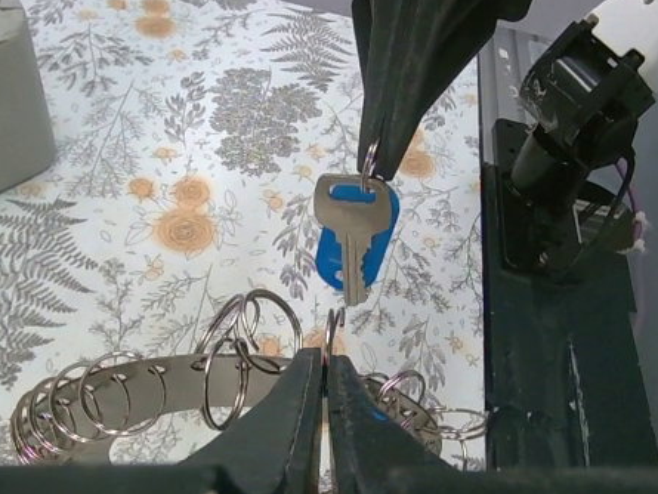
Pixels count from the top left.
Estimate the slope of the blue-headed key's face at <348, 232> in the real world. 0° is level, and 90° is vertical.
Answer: 82 deg
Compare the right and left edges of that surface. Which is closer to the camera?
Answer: the right edge
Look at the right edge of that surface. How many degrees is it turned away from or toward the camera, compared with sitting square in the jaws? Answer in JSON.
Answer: {"direction": "toward", "degrees": 11}
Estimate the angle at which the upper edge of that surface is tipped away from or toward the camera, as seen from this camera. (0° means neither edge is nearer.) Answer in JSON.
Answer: {"direction": "toward", "degrees": 37}
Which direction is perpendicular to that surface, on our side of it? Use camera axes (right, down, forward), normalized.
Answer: (-0.21, 0.61, -0.77)
